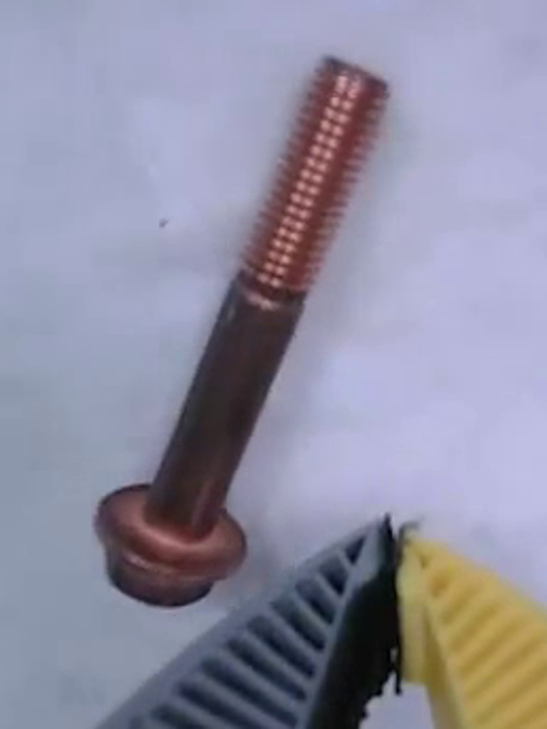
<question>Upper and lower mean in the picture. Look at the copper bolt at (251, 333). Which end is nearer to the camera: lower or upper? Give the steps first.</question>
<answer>Ends: lower (144, 601); upper (355, 67)
Axis, upper to lower (right, down, forward): x=-0.35, y=0.86, z=0.37
Result: The upper end</answer>
